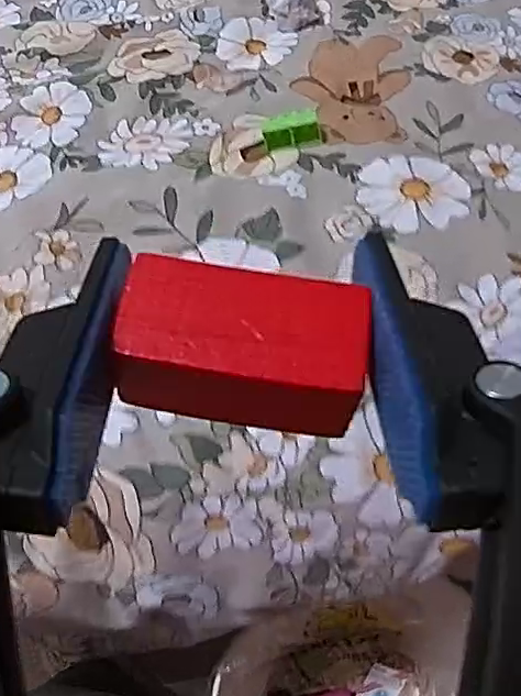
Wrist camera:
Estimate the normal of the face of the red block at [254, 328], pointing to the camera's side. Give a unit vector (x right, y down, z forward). x=0.08, y=-0.36, z=-0.93
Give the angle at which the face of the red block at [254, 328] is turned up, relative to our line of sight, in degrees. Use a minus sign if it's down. 23
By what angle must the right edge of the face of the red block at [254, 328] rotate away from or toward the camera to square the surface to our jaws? turn it 2 degrees toward the camera
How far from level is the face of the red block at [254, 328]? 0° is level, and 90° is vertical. 12 degrees
